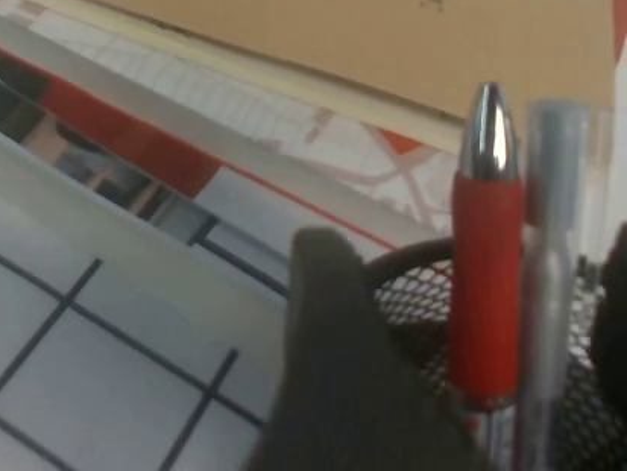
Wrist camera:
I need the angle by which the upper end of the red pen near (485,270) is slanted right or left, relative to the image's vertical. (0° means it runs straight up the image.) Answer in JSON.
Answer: {"direction": "right", "degrees": 1}
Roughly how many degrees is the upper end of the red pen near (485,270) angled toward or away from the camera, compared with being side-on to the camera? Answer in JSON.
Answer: {"direction": "toward", "degrees": 27}
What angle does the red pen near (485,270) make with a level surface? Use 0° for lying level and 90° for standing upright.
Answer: 57°
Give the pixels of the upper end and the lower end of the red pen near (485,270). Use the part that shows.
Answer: (488,84) and (482,467)
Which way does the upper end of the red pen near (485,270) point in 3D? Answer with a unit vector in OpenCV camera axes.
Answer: (-0.02, -0.91, -0.41)
